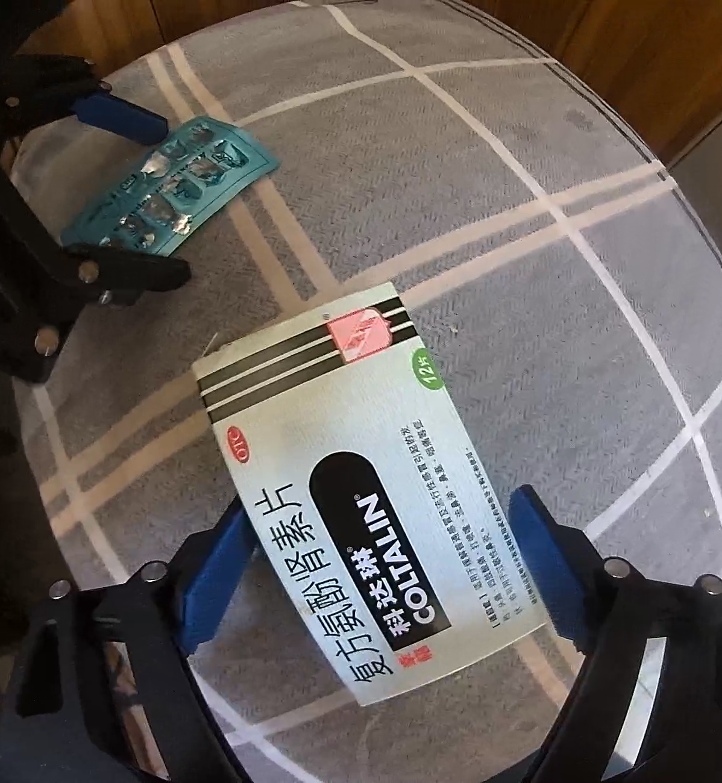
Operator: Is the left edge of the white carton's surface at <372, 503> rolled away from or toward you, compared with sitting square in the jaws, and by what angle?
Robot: 6 degrees toward
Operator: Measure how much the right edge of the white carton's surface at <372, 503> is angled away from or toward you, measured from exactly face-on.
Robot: 4 degrees away
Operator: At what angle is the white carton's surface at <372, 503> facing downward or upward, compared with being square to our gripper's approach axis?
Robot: 25 degrees up
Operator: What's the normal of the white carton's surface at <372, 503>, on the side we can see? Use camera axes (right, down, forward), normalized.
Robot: [0.04, -0.19, -0.98]
